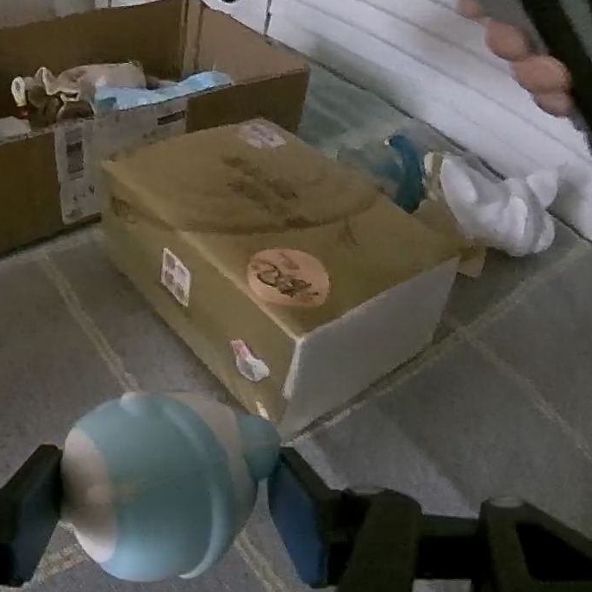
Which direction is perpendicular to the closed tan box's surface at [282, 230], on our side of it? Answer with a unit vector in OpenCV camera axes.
(0.17, -0.72, -0.67)
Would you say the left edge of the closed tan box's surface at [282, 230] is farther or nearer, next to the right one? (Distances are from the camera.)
Nearer.
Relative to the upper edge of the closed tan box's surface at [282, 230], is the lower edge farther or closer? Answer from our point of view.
Closer.
